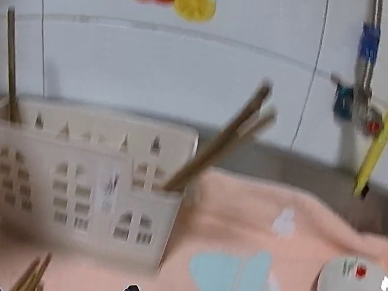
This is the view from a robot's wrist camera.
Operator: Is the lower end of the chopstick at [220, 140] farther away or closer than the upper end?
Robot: farther away
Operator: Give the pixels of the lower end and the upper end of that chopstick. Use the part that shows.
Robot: [166, 194] and [272, 86]
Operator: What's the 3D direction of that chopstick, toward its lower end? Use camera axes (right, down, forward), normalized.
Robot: x=-0.53, y=0.56, z=0.64
